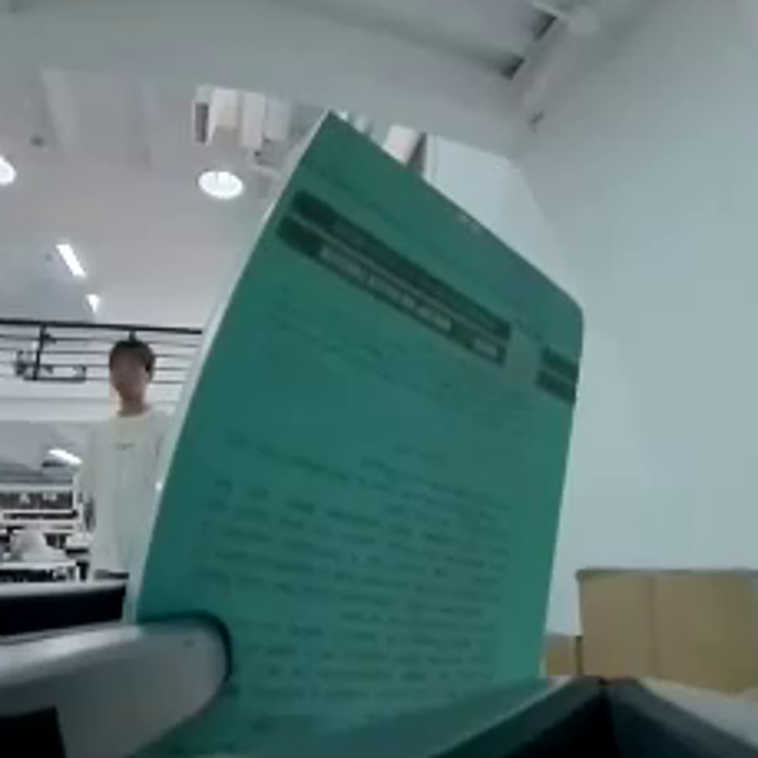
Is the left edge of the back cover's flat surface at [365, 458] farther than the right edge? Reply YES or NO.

NO

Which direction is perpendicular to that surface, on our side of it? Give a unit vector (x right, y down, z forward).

[0.36, -0.18, -0.92]

